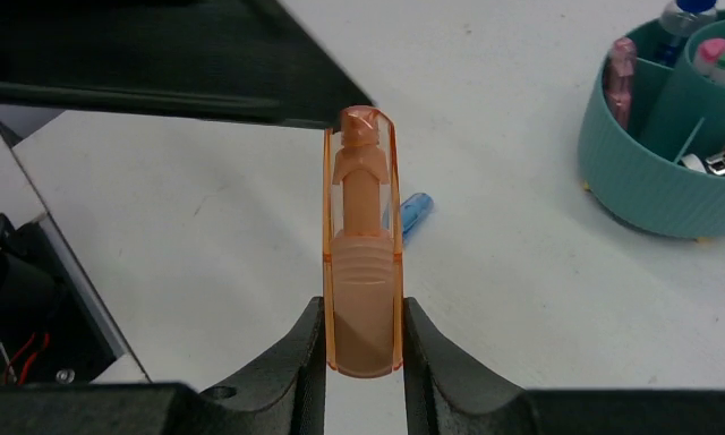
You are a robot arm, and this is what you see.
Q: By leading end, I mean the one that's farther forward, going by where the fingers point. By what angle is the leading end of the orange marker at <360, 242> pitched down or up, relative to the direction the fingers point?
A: 53 degrees up
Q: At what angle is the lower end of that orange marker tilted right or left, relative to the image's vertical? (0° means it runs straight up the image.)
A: 1 degree right
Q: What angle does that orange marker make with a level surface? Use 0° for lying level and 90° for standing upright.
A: 40 degrees
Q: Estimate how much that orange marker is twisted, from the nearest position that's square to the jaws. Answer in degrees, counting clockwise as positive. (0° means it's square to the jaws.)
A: -1
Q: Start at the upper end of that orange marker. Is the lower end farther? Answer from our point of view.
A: Yes
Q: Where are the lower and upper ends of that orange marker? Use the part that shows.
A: <364, 377> and <357, 106>
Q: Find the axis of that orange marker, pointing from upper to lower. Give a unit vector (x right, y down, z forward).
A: x=0.02, y=0.99, z=0.17
